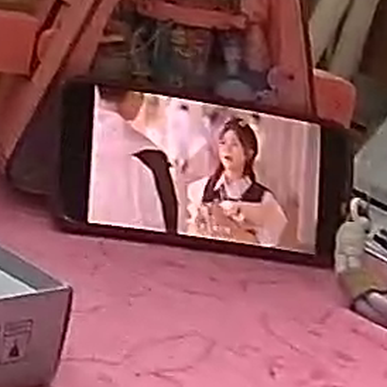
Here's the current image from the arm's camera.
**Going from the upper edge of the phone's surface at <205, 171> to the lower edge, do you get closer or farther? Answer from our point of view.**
Closer.

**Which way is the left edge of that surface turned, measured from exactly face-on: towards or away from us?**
Towards.

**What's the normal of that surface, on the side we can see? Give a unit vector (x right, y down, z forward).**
(0.34, -0.15, -0.93)

